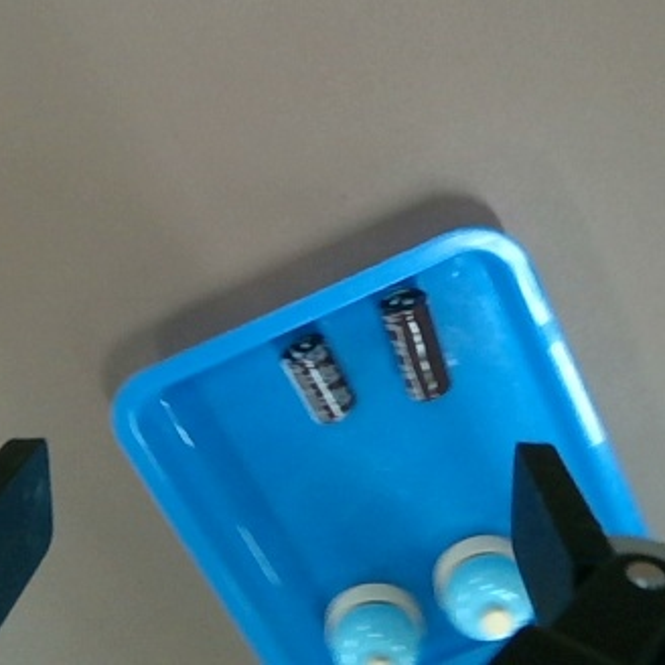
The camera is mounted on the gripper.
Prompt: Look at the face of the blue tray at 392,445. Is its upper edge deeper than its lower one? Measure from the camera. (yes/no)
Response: No

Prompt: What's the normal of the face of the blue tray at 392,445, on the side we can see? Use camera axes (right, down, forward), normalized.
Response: x=0.04, y=0.44, z=-0.90

